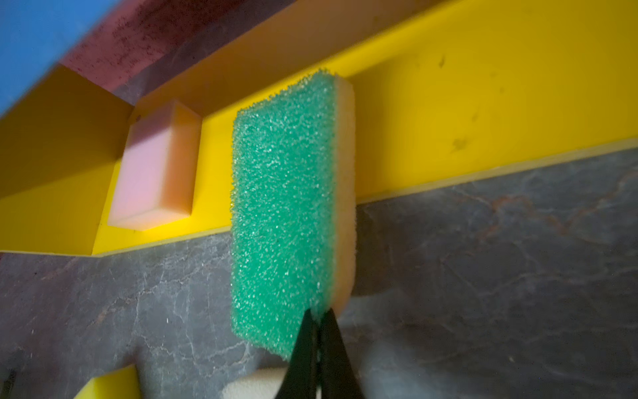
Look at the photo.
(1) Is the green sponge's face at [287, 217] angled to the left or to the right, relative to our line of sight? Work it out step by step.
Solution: Normal (right, down, forward): x=-0.54, y=-0.11, z=-0.84
Result: To the left
